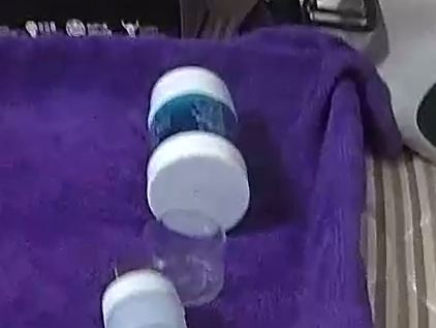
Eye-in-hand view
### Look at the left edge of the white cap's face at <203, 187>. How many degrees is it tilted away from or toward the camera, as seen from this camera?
2 deg toward

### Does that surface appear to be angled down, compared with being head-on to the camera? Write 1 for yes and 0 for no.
1

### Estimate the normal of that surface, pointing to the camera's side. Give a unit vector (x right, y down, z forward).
[0.05, 0.47, -0.88]

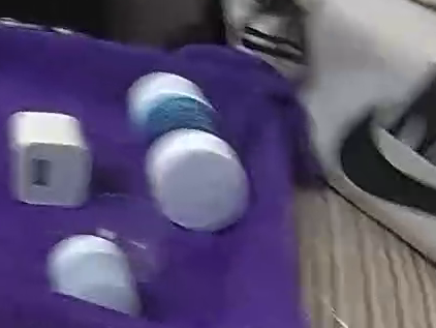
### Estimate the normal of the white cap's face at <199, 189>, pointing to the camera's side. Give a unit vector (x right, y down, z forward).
[0.20, 0.41, -0.89]

